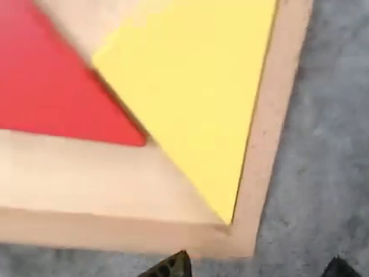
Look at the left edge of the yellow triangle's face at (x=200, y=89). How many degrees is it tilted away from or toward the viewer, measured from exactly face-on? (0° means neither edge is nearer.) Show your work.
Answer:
Normal (right, down, forward): x=0.08, y=0.26, z=-0.96
Result: Toward by 7°
